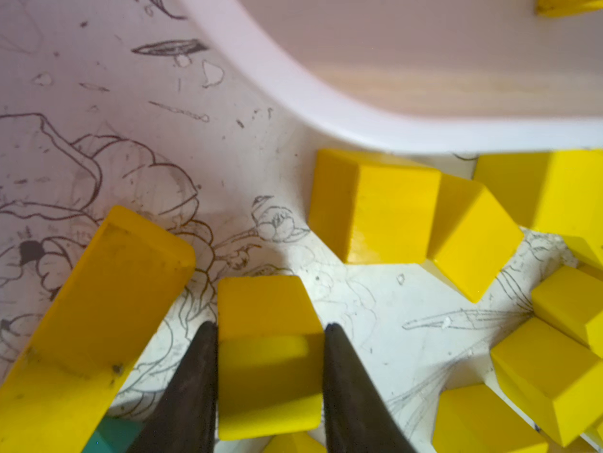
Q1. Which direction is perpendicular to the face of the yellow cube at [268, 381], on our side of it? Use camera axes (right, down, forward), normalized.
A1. x=0.18, y=0.18, z=-0.97

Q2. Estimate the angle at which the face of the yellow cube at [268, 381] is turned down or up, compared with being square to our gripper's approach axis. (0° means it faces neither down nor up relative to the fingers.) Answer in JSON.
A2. {"direction": "up", "degrees": 27}

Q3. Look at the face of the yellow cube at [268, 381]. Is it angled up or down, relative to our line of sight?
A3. down

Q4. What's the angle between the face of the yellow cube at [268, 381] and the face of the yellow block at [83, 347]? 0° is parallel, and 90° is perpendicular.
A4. 13 deg

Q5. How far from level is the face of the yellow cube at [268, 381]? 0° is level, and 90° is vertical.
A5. 14 deg

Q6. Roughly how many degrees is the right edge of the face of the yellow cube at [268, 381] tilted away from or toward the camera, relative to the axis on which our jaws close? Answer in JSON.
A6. {"direction": "away", "degrees": 5}

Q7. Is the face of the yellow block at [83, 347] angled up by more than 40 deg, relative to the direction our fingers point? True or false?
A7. false

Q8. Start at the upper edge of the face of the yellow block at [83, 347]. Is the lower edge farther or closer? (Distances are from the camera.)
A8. farther

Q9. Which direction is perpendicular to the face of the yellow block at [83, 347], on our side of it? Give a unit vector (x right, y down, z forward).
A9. x=0.33, y=0.34, z=-0.88

